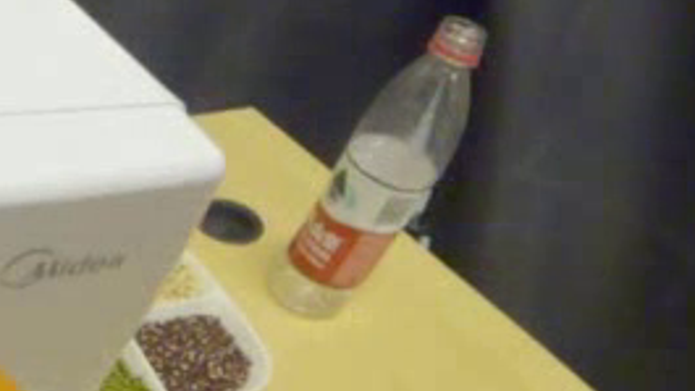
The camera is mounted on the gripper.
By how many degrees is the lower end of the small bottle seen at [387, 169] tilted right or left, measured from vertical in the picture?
left by 31°
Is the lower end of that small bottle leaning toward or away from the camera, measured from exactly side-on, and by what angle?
away from the camera by 24°
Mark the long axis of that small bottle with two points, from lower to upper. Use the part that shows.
[290, 310] and [467, 20]
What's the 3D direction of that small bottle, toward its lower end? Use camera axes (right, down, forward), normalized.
(-0.44, 0.79, 0.43)
